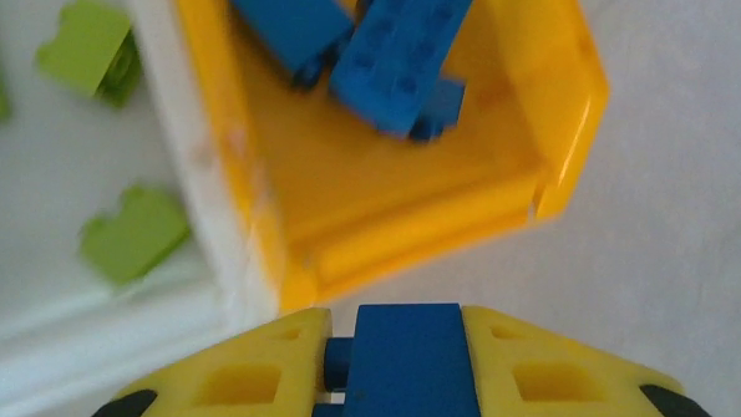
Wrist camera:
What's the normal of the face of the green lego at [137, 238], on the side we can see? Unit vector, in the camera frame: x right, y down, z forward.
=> [0.13, 0.02, -0.99]
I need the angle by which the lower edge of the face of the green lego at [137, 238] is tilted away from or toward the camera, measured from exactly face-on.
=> Away by 4 deg.
